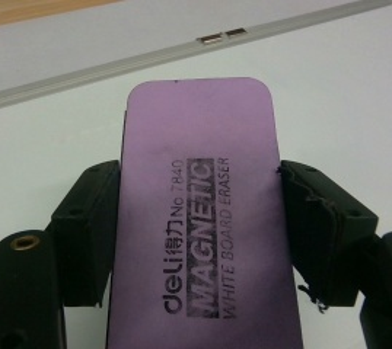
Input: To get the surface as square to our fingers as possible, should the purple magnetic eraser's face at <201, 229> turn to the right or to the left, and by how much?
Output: Turn it 2 degrees to the right.
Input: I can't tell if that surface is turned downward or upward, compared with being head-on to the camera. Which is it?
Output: Upward.
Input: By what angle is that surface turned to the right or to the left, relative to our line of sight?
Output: 4 degrees to the right.
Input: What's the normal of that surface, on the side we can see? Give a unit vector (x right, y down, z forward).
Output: [0.05, -0.41, -0.91]
